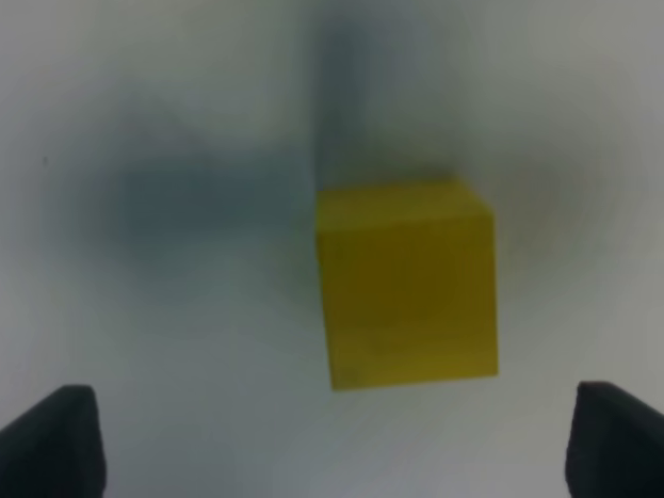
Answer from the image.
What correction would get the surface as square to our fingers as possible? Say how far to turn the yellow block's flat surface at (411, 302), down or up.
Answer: turn it down by 7°
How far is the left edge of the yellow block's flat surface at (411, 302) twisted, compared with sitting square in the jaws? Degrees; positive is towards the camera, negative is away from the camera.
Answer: -1
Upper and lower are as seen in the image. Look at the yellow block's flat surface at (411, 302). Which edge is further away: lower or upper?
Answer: lower
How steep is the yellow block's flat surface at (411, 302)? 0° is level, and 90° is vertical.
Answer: 2°
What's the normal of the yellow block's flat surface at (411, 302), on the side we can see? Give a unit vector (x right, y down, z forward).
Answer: [-0.01, 0.29, -0.96]
